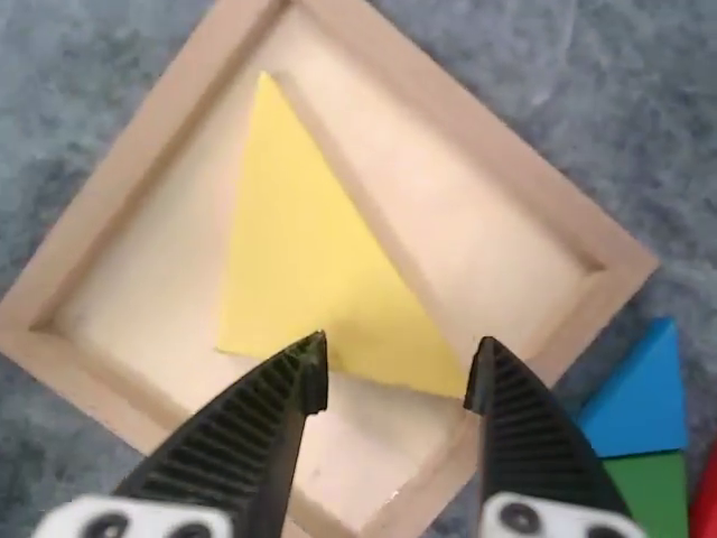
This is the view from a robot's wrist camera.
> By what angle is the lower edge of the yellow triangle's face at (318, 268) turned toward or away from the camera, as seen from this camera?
7 degrees away
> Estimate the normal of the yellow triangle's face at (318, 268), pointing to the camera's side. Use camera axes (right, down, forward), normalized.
(-0.03, 0.12, -0.99)
